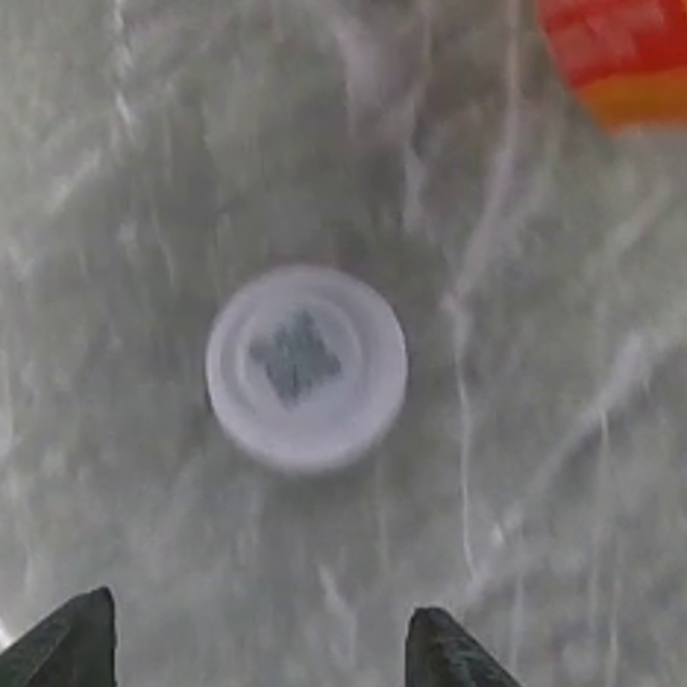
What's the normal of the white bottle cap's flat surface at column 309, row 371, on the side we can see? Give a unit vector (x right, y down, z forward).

(0.21, 0.19, -0.96)

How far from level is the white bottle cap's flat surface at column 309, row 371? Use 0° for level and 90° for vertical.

0°

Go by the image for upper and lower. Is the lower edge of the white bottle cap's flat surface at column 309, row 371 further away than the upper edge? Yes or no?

yes

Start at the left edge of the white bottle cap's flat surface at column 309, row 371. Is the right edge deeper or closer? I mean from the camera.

deeper

